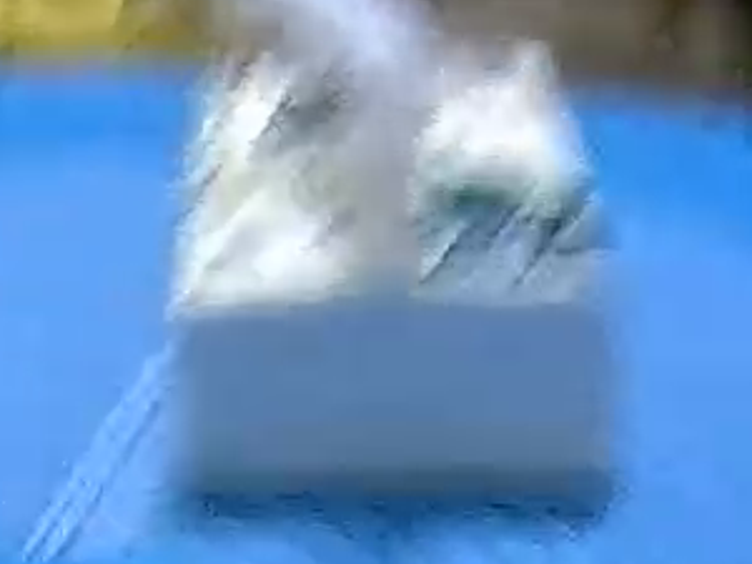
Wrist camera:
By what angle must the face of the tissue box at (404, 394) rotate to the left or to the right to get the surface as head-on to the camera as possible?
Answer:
turn it 2 deg left
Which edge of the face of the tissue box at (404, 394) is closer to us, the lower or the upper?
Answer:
upper
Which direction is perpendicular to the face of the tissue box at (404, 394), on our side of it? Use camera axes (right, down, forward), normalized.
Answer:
[0.03, 0.40, -0.92]
